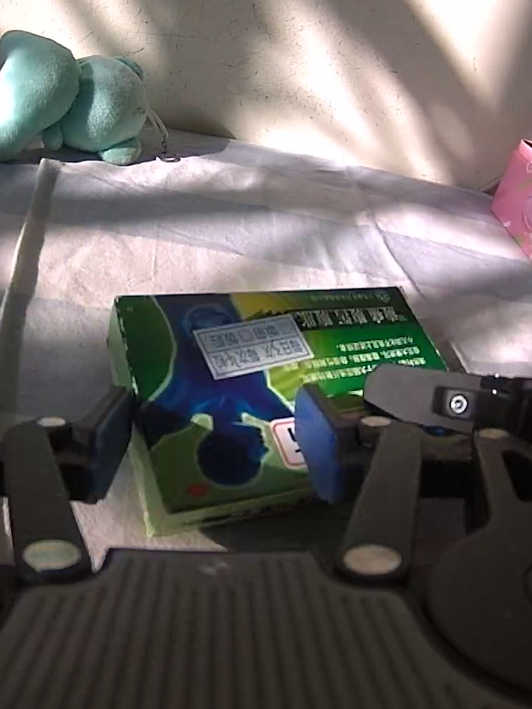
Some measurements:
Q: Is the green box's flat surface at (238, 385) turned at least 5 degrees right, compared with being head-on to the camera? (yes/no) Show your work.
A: Normal (right, down, forward): [0.28, -0.62, -0.74]
Result: Yes
